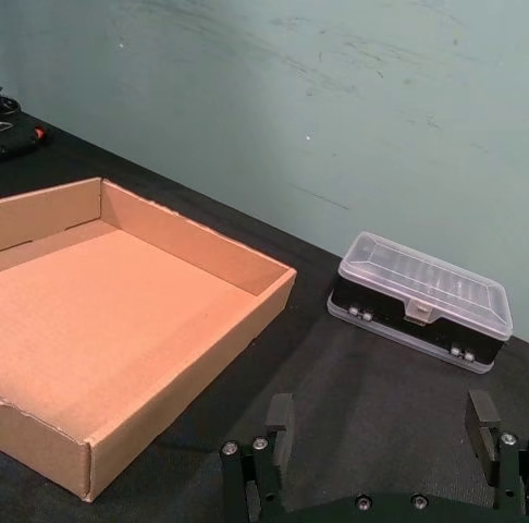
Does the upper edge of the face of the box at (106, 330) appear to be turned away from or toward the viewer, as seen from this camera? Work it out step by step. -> Normal (right, down, forward): x=0.22, y=-0.84, z=-0.50
Result: away
